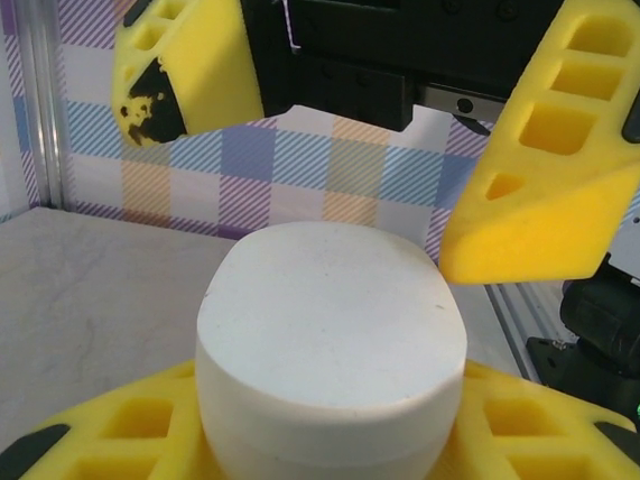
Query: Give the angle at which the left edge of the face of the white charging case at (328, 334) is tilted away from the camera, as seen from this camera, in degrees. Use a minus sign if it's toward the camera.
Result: -6
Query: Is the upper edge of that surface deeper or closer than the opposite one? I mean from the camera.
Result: Deeper
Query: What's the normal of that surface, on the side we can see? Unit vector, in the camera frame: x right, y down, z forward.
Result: [0.06, -0.87, -0.49]
